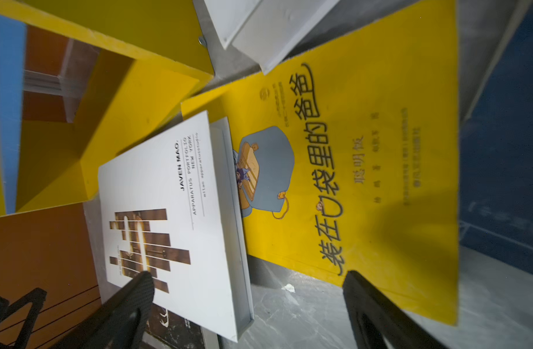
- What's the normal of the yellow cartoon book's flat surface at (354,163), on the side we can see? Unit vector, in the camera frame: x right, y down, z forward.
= x=-0.60, y=0.14, z=-0.79
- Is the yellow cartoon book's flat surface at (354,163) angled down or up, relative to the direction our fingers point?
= up
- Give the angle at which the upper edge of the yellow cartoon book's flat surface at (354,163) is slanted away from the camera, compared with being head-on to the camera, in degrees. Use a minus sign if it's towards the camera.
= -6
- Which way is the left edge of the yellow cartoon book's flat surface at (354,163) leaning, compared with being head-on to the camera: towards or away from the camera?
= away
